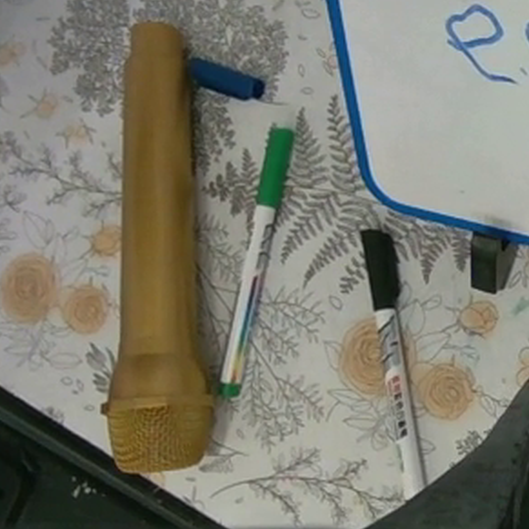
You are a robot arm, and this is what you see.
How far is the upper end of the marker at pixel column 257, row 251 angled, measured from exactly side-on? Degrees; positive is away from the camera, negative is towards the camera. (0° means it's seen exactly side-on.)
3

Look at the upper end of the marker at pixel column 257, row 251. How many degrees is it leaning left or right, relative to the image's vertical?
12 degrees right

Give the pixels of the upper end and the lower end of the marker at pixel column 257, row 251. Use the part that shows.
column 287, row 106 and column 227, row 397

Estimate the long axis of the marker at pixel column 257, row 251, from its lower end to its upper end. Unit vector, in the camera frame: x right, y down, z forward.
(0.19, -0.98, 0.04)

